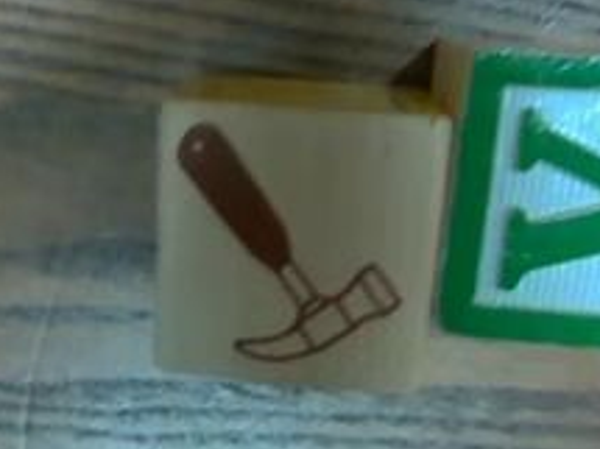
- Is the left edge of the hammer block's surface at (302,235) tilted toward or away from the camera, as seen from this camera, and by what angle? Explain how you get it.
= Normal (right, down, forward): x=-0.03, y=0.25, z=-0.97
Result: 2 degrees away from the camera.
